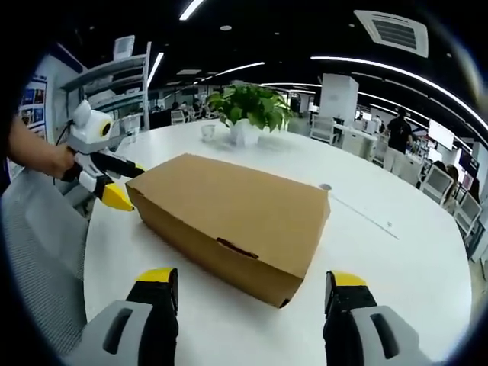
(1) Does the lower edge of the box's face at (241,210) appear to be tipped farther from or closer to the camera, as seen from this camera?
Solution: Closer
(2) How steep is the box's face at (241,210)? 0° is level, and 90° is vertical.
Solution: 1°
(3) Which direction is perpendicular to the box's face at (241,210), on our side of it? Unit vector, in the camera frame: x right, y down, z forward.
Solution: x=0.02, y=-0.87, z=-0.48
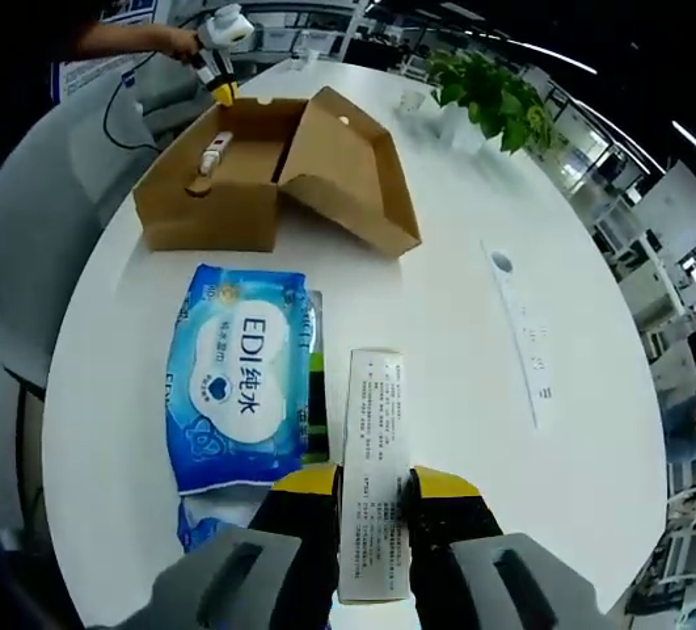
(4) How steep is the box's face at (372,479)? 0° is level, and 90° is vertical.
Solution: 15°
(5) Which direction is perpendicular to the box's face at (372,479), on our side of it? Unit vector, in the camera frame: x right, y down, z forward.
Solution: x=0.04, y=-0.67, z=-0.75
